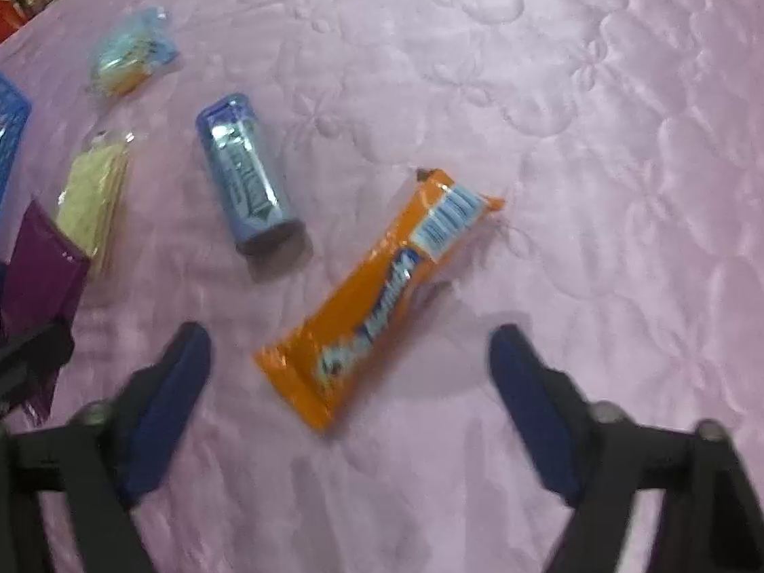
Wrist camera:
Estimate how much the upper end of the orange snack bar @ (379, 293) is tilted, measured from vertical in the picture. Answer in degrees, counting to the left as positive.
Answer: -38
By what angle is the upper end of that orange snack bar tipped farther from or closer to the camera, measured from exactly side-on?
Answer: closer by 3°
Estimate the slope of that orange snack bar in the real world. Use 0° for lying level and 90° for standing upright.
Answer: 4°
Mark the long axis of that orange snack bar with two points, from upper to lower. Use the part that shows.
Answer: (467, 173) and (285, 408)
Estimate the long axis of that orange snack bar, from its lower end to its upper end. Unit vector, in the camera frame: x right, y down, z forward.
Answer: x=0.61, y=-0.79, z=-0.03
